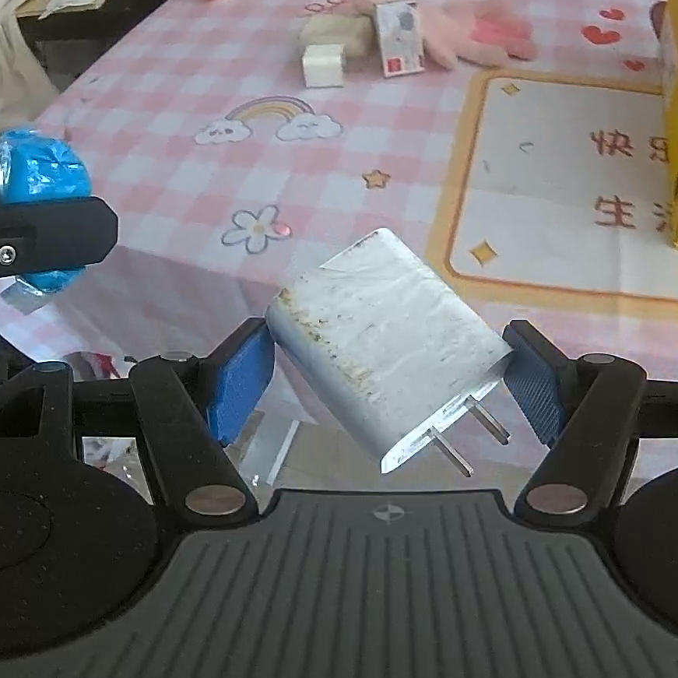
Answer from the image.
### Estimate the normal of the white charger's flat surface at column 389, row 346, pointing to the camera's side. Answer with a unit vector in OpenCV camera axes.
x=-0.08, y=-0.42, z=-0.90

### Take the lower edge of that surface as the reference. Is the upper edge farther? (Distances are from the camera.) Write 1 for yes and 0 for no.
1

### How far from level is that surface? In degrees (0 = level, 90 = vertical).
8°

